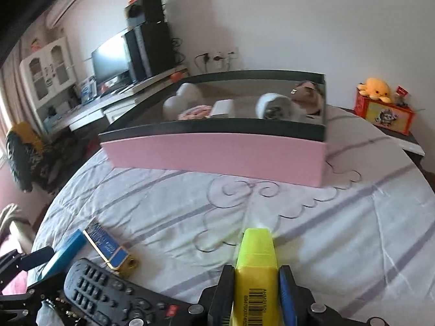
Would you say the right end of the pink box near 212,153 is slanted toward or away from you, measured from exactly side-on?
Toward.
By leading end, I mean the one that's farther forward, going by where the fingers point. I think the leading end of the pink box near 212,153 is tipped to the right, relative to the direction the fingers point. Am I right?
No.
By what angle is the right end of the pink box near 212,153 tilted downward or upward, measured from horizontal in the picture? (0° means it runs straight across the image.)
Down by 3°.
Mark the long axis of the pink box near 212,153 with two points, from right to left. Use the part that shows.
324,166 and 101,155
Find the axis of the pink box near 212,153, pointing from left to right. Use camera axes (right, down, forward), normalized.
(0.89, 0.08, -0.45)
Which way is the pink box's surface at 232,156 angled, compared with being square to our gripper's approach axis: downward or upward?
Down.
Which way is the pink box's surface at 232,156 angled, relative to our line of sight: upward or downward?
Down.
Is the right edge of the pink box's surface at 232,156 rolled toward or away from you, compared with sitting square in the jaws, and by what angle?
Toward by 17°.
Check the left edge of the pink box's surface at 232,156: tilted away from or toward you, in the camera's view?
Away.
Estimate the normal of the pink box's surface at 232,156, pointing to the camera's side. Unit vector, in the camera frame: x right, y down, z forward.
(-0.41, 0.56, -0.72)
